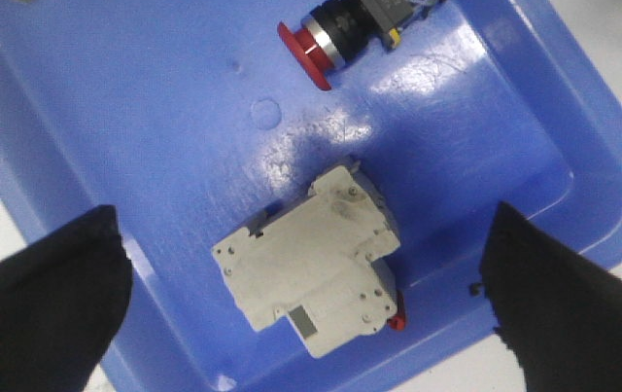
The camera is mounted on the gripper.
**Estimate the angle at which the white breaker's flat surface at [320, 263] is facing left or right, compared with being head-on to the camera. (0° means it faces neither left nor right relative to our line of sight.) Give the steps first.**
Normal (right, down, forward): (-0.14, 0.19, -0.97)
Result: left by 7 degrees

